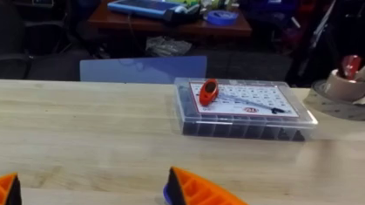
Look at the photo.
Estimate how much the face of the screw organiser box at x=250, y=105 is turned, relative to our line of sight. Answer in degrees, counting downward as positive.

-59

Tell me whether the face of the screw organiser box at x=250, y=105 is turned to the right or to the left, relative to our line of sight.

Right

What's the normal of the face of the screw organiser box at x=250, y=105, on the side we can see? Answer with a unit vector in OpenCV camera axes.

(0.17, -0.84, -0.52)

